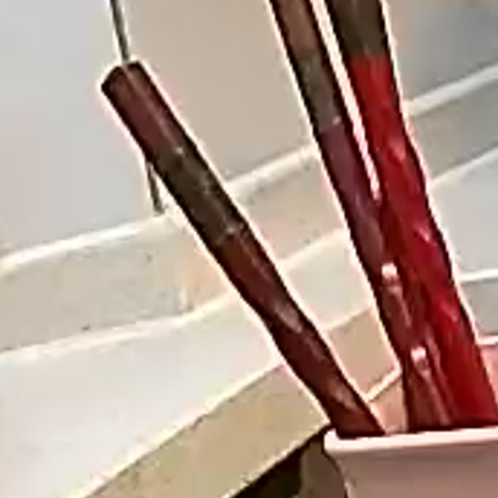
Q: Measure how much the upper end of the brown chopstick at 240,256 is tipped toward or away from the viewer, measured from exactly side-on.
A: Toward by 2 deg.
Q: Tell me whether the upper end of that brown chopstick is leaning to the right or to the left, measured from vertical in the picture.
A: Left.
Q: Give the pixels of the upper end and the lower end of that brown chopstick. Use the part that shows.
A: 115,67 and 370,445
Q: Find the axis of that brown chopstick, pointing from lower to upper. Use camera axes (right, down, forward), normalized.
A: [-0.57, -0.82, -0.03]
